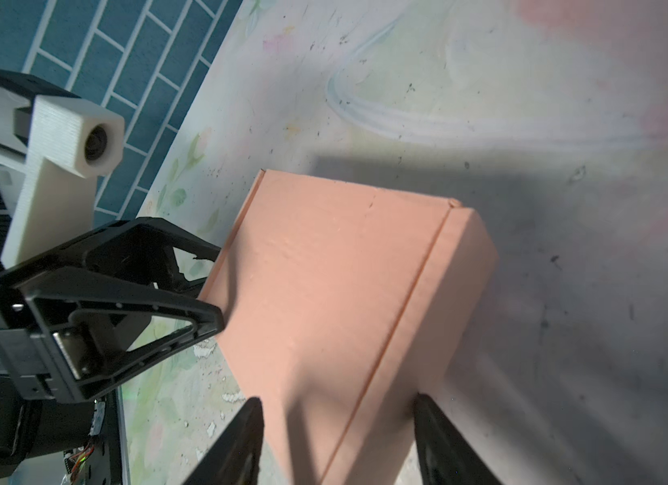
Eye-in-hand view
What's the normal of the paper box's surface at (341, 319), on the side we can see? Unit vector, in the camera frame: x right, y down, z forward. x=-0.65, y=-0.38, z=-0.66
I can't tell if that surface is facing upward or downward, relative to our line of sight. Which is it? upward
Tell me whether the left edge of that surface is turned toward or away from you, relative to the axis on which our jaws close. away from me
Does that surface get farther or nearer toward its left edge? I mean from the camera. farther
